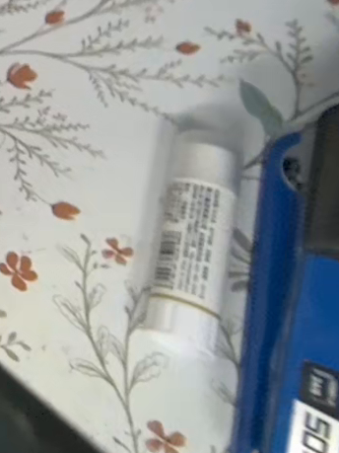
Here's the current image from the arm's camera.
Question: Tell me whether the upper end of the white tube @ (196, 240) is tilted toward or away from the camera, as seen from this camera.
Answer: away

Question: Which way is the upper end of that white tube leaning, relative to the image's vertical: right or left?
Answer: right

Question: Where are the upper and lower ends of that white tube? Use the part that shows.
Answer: (211, 134) and (180, 349)

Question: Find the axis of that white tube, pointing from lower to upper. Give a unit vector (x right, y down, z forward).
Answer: x=0.21, y=-0.93, z=0.32

